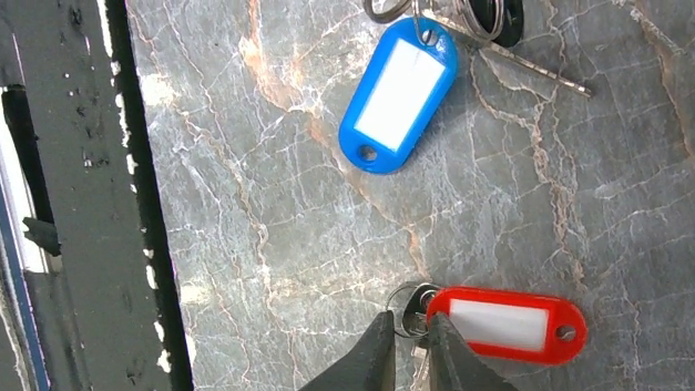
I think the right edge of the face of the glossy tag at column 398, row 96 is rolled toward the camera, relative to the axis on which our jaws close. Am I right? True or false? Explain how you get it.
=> Normal (right, down, forward): x=-0.31, y=0.48, z=-0.82
Line between the fingertips: x=0.99, y=-0.01, z=-0.14
Result: True
